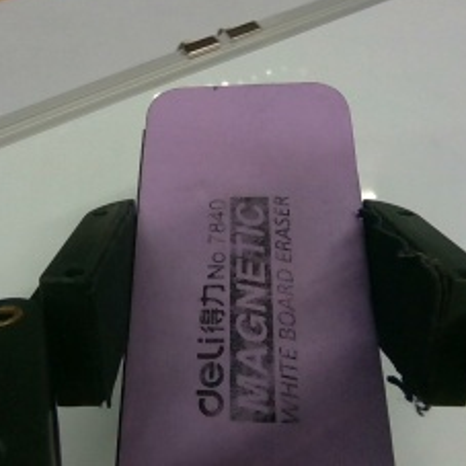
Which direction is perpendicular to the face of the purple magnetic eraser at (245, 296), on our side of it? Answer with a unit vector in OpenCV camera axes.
x=0.04, y=-0.39, z=-0.92
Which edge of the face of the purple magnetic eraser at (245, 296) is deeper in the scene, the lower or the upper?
Upper.
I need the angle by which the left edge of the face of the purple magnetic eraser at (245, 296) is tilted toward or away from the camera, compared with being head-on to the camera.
4° toward.
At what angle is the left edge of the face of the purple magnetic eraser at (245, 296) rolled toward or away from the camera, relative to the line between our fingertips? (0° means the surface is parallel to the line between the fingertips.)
1° away.
